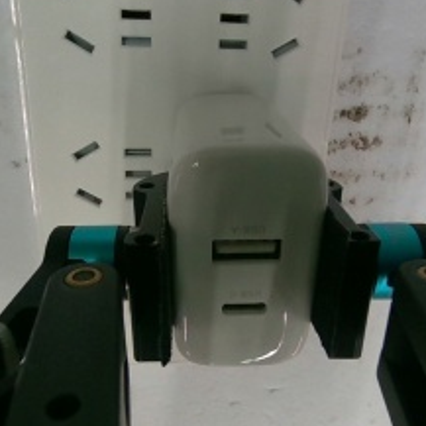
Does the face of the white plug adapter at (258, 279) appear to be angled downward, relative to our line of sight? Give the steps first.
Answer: Normal (right, down, forward): [0.13, 0.37, -0.92]
Result: Yep
